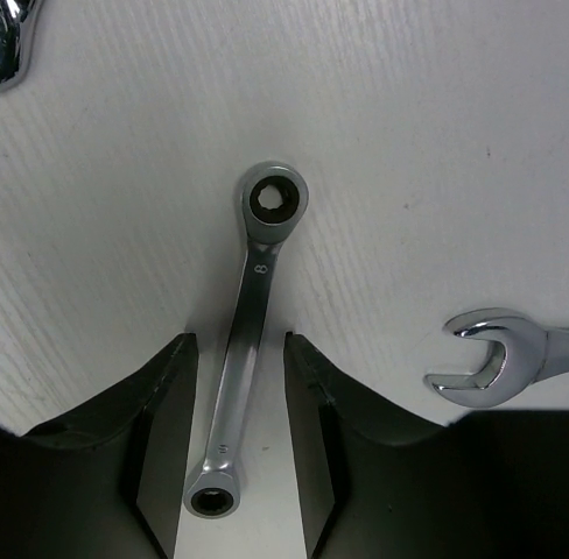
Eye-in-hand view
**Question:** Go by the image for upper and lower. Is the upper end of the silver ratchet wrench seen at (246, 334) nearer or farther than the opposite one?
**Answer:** Nearer.

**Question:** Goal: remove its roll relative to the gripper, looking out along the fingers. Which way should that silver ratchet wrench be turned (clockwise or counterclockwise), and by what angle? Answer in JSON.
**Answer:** {"turn": "CCW", "degrees": 11}

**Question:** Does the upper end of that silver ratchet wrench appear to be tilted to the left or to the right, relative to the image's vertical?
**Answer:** Right.

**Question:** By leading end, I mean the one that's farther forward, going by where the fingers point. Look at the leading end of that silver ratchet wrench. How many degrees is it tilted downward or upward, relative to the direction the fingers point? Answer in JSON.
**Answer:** {"direction": "up", "degrees": 68}

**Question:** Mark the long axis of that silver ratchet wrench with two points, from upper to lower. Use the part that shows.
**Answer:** (280, 163) and (208, 519)

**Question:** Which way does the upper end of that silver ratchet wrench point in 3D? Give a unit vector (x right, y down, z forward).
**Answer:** (0.20, -0.88, -0.43)

